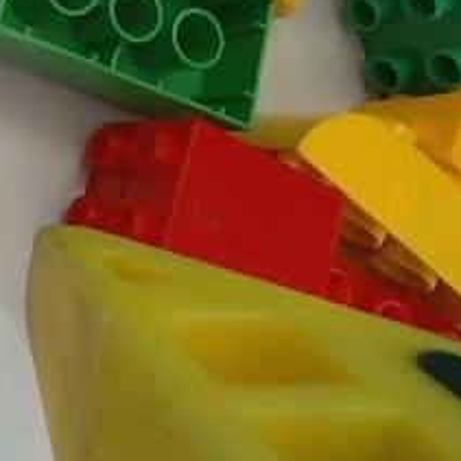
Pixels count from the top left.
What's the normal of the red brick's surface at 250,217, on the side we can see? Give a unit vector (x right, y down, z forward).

[0.64, 0.04, -0.77]

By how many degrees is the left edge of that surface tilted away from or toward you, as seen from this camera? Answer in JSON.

{"direction": "toward", "degrees": 41}

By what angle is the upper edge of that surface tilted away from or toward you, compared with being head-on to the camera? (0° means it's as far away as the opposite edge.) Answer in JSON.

{"direction": "toward", "degrees": 2}

